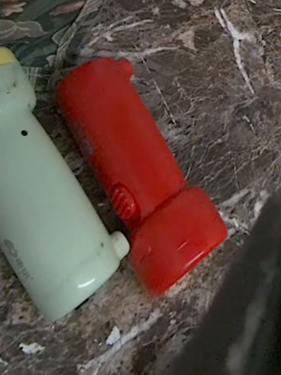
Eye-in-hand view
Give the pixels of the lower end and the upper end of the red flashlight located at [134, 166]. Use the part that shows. [190, 270] and [80, 66]
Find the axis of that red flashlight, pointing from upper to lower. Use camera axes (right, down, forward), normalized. (0.52, 0.83, -0.19)
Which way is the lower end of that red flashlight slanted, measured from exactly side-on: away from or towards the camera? Towards.
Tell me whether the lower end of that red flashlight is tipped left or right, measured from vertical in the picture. Right.
